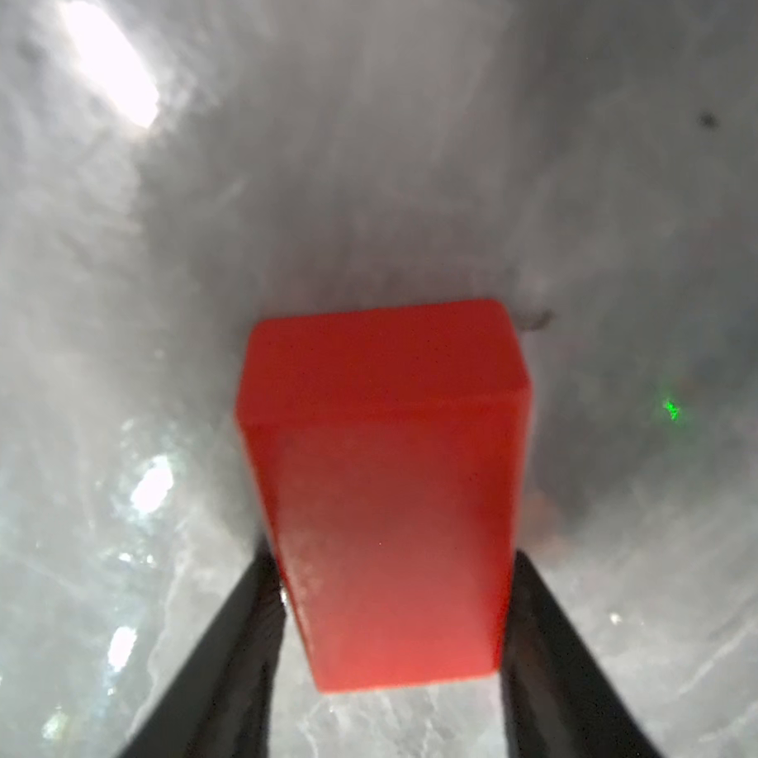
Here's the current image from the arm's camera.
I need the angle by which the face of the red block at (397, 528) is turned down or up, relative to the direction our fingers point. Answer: 6 degrees down
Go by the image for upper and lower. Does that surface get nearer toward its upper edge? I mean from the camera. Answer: yes
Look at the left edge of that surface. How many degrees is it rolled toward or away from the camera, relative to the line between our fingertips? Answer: 3 degrees toward the camera
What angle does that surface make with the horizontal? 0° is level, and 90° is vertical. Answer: 2 degrees
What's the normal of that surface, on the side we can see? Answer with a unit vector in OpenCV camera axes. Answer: x=0.02, y=0.69, z=-0.72
